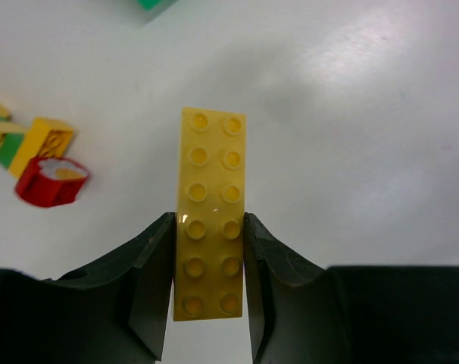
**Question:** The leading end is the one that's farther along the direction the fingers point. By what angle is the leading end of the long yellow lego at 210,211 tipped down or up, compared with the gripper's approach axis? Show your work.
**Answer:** Ends: upper 212,108; lower 207,320
Axis, lower to upper (right, down, forward): (0.01, -1.00, 0.09)
Fingers: (-0.02, -0.77, 0.64)
Result: 35° up

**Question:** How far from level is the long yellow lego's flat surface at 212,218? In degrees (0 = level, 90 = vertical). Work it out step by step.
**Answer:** Normal (right, down, forward): (0.24, -0.09, -0.97)
Up: (-0.04, 0.20, -0.98)
Result: 24°

